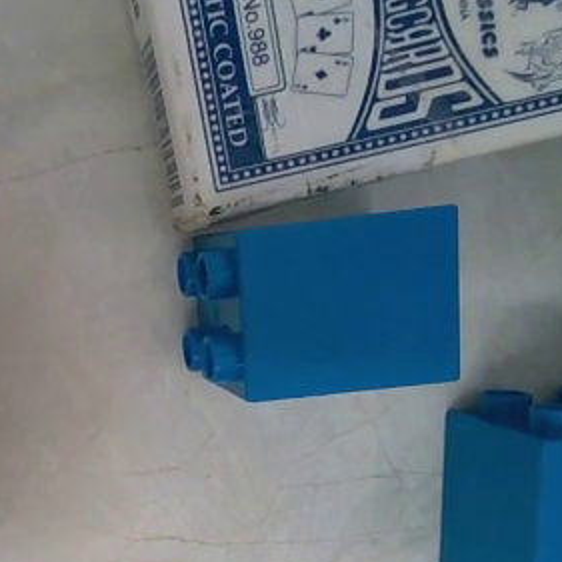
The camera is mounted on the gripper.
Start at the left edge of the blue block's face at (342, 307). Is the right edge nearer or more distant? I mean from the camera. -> More distant
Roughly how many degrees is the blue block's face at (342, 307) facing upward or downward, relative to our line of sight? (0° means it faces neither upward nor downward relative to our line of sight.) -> Down by 3 degrees
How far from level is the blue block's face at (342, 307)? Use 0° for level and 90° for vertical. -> 1 degree
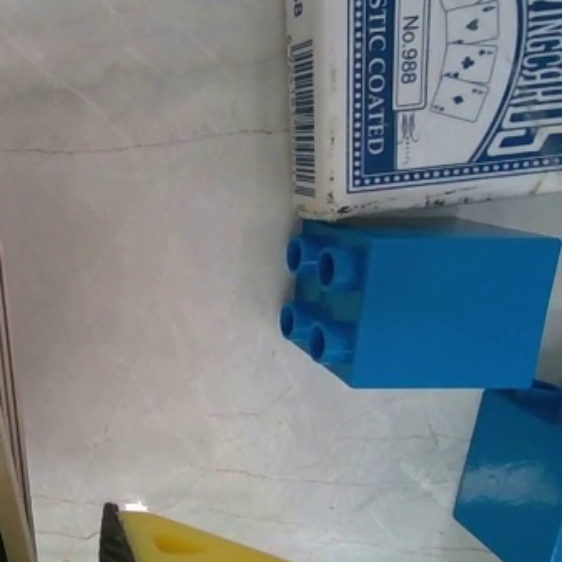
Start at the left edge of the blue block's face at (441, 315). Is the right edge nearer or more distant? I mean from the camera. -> More distant
